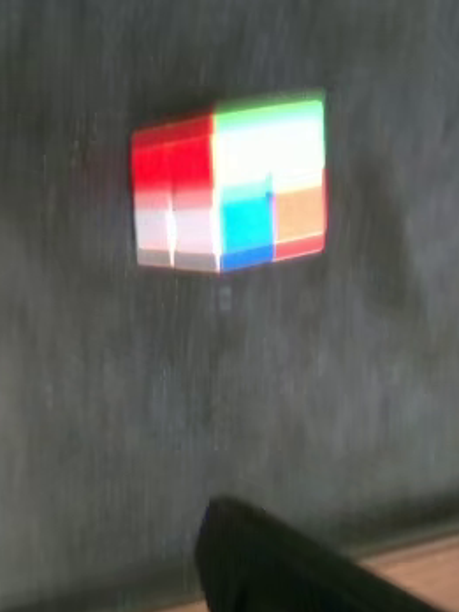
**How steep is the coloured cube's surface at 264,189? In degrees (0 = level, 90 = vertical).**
4 degrees

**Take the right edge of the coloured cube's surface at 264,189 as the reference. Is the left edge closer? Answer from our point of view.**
Yes

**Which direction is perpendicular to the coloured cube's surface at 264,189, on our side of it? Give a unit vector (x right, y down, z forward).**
x=0.64, y=0.15, z=-0.76

